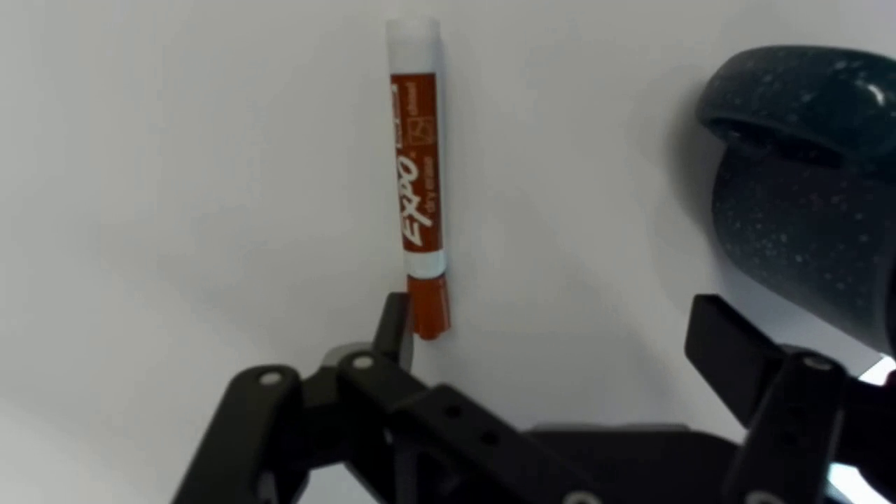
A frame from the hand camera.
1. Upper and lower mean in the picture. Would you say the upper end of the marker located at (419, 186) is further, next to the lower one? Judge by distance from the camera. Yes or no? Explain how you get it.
Ends: upper (408, 19); lower (430, 339)
Axis, lower to upper (right, down, forward): [-0.04, -0.93, -0.37]
Result: No
